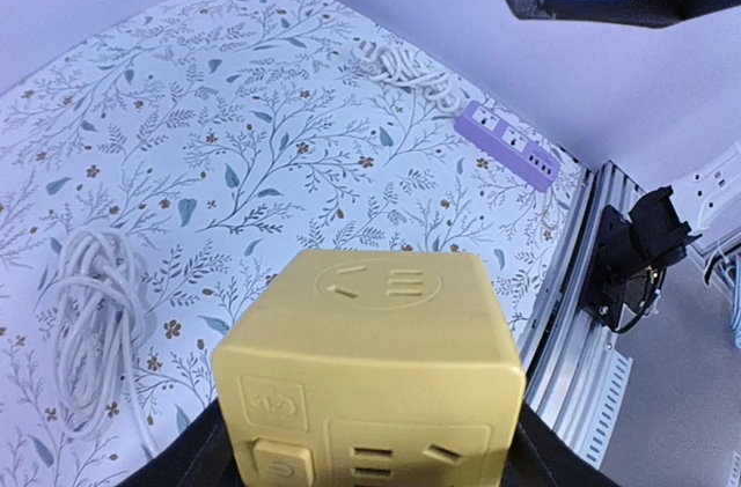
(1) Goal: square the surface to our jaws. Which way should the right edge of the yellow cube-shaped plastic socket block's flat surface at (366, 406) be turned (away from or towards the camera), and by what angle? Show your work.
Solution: Normal (right, down, forward): x=-0.10, y=0.28, z=-0.95
Line between the fingertips: x=1.00, y=0.00, z=0.01
Result: turn it away from the camera by 6°
